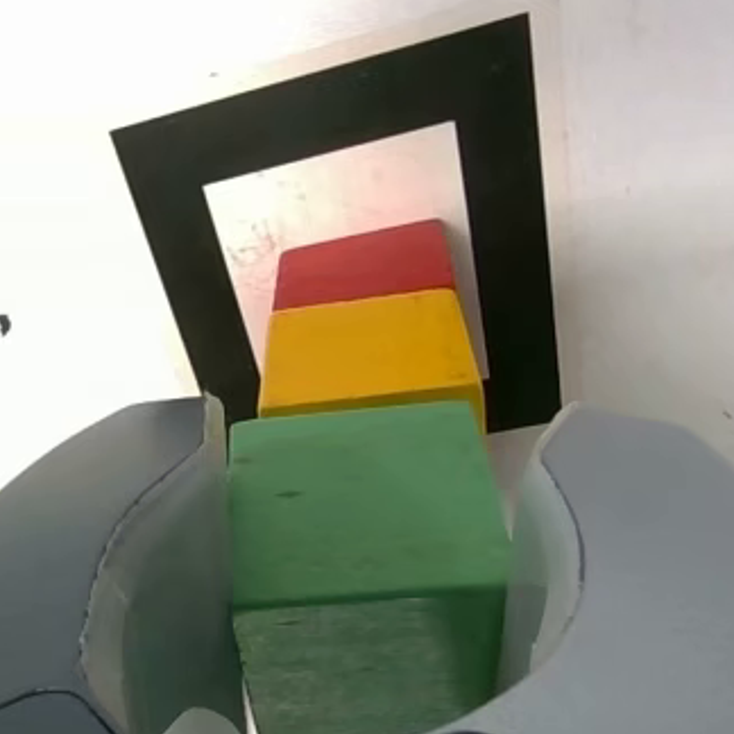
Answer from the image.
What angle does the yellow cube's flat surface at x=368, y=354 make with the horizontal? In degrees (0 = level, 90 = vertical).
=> 87 degrees
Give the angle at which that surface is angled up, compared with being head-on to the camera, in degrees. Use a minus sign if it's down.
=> 64
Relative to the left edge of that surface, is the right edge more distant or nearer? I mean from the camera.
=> nearer
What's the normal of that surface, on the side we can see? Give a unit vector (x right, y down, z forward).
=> (-0.11, -0.89, -0.44)
